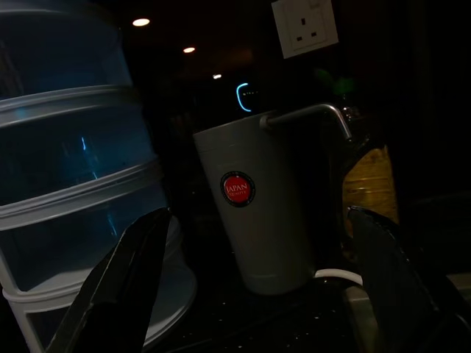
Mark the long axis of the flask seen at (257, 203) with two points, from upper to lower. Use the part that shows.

(228, 121) and (288, 291)

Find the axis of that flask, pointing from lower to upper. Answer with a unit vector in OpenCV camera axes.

(-0.33, -0.92, -0.23)

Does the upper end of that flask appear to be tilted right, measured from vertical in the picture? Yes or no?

no

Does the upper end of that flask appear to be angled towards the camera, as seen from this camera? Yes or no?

yes

